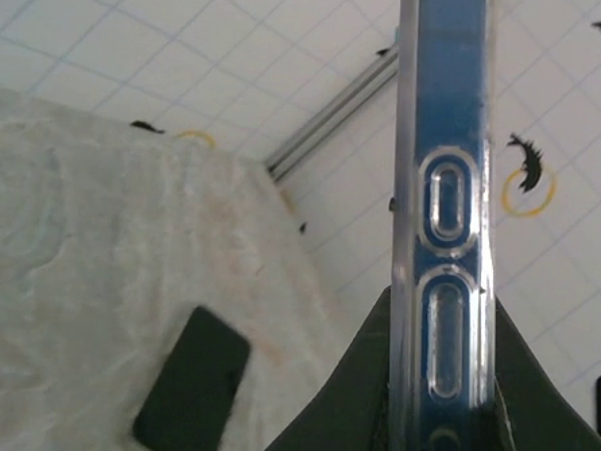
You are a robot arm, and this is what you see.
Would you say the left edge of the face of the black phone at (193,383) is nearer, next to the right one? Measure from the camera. Yes
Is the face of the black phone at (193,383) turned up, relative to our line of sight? Yes
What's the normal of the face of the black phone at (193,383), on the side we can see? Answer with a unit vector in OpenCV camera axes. x=0.67, y=-0.59, z=-0.44
